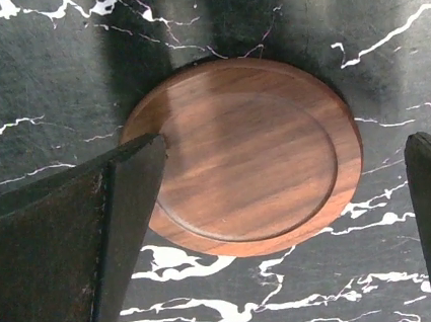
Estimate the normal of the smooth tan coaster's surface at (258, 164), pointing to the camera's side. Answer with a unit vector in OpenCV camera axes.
(-0.11, 0.55, -0.82)

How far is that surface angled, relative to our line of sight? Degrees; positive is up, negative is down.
-34

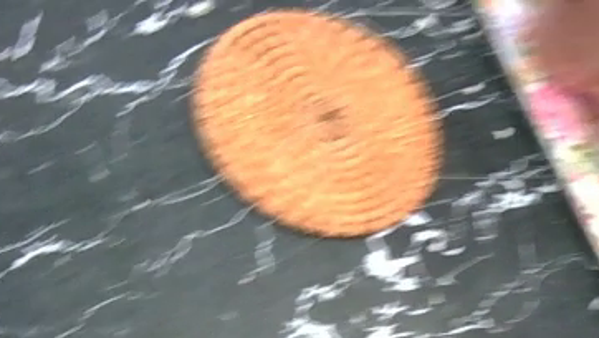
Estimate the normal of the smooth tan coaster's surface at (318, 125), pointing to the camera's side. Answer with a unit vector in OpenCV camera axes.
(0.19, -0.43, -0.89)

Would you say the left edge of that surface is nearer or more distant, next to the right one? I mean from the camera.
nearer

